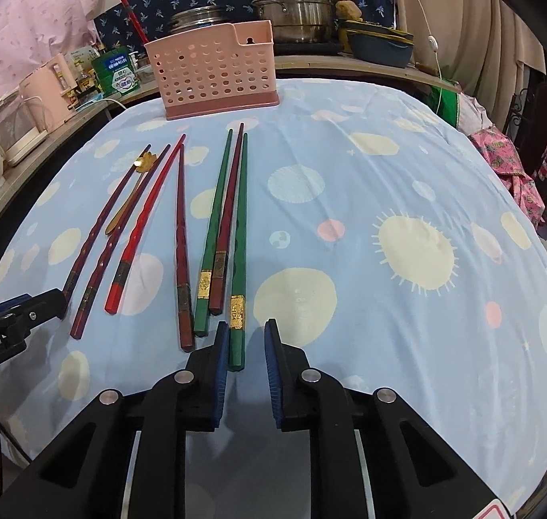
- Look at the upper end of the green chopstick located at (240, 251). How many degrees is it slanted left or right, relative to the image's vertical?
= 2 degrees right
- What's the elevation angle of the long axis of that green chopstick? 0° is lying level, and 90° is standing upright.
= 0 degrees
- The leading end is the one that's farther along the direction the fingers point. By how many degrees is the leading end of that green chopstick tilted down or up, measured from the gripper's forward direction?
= 41 degrees up
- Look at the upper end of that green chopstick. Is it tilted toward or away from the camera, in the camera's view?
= away from the camera
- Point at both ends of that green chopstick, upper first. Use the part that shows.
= (245, 133) and (236, 371)
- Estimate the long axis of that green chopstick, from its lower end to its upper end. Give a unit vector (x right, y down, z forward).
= x=-0.05, y=-0.80, z=0.59
